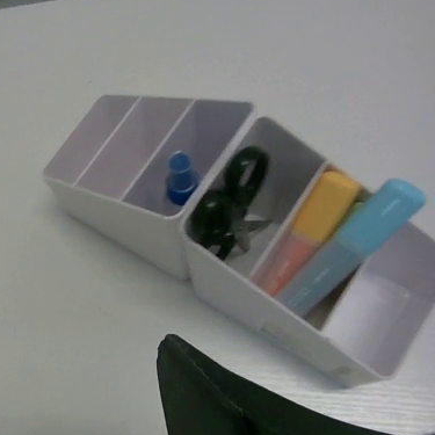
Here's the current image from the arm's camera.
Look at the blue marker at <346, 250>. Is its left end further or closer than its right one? further
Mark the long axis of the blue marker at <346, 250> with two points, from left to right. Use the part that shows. <287, 307> and <414, 185>
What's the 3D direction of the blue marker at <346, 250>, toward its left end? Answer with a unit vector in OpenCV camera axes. (-0.53, 0.74, 0.41)
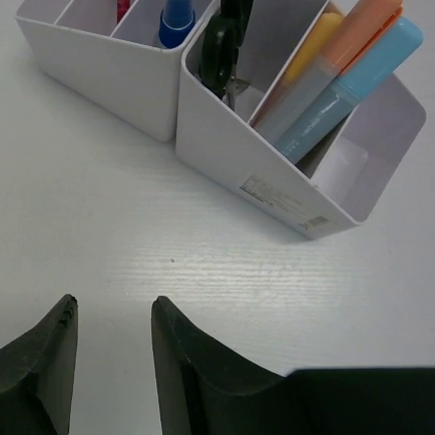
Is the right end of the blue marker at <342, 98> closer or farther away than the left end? closer
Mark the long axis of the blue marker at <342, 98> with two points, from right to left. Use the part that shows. <417, 26> and <283, 154>
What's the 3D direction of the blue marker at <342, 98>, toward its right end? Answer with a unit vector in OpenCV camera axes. (0.61, -0.61, -0.50)
